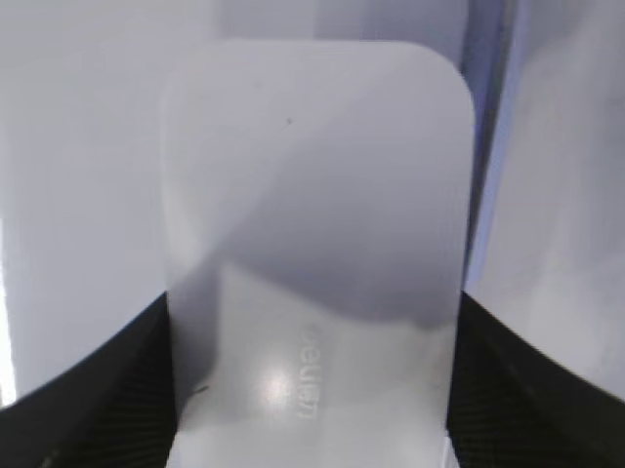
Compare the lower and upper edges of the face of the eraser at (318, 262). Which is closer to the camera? The upper edge
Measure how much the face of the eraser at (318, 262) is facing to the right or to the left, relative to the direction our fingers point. To the left by 1 deg
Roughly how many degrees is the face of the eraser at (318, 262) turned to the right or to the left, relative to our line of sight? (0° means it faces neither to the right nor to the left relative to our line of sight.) To the right by 1 deg
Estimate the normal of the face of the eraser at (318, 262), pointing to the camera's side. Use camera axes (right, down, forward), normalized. (0.00, 0.28, -0.96)
